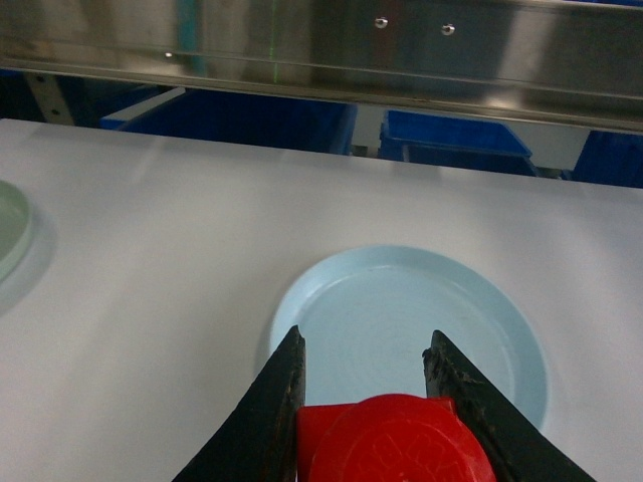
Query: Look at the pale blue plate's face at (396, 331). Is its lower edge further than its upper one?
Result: No.
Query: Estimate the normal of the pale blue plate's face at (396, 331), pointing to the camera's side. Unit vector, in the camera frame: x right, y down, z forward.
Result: [0.05, -0.71, -0.70]
